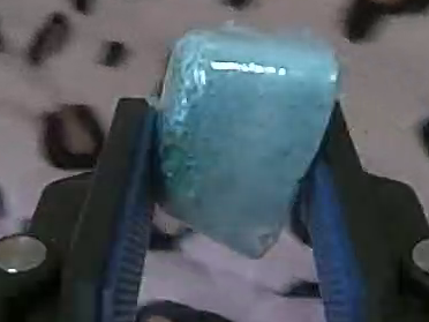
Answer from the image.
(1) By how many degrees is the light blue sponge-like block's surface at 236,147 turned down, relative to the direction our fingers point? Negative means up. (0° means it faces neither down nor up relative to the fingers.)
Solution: 4
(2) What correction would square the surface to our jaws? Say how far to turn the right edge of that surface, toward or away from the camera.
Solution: Turn it 7° away from the camera
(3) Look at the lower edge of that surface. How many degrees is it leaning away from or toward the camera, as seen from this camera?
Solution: 36° away
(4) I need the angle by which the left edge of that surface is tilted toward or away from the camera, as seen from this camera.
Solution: 8° away
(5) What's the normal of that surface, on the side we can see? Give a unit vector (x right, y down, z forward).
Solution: [-0.13, 0.59, -0.79]
